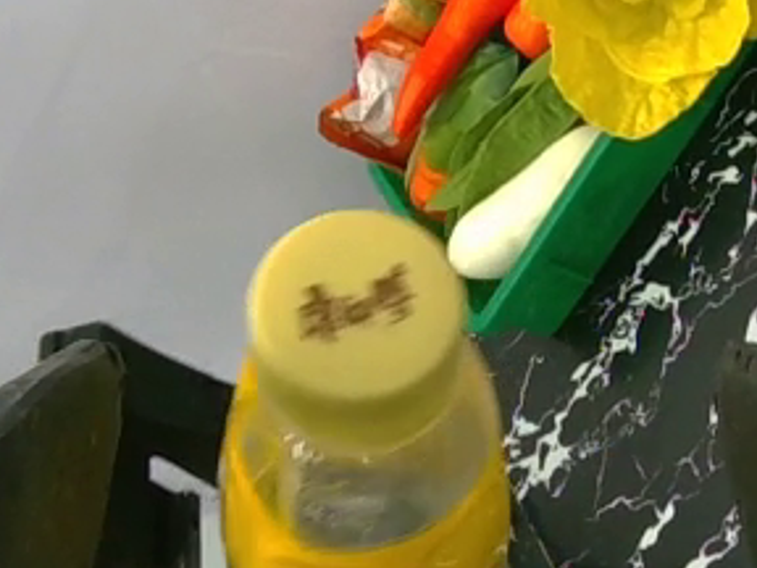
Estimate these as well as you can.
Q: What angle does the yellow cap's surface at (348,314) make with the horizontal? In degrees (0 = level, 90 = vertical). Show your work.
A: Normal (right, down, forward): (0.03, -0.35, -0.94)
Up: (-0.82, -0.31, -0.48)
Result: 58 deg.
